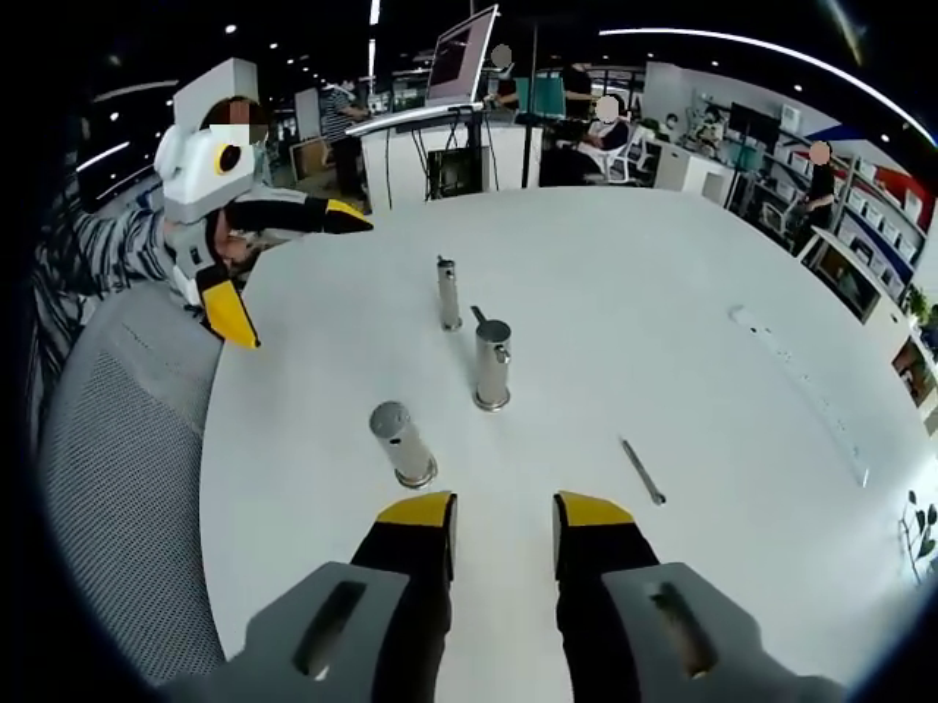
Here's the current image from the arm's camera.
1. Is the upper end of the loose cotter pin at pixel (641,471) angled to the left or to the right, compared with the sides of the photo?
To the left
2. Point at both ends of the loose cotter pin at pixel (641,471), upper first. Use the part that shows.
(620,437) and (662,506)
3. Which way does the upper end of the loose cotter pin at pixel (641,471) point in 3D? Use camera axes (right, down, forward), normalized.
[-0.30, -0.67, 0.68]
